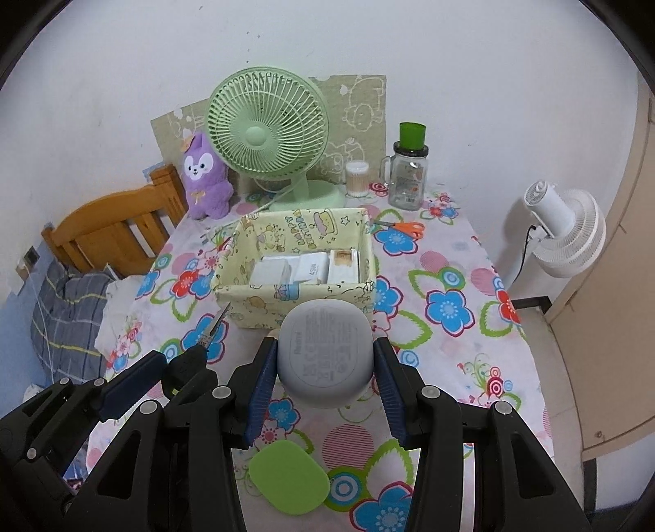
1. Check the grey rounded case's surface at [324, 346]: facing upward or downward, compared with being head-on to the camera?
upward
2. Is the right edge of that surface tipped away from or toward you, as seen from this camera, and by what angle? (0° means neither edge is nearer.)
toward me by 4 degrees
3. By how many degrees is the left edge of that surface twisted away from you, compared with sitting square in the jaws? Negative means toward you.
4
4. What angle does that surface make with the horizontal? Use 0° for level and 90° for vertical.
7 degrees
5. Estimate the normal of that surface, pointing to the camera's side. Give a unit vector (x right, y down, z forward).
[-0.06, -0.61, -0.79]
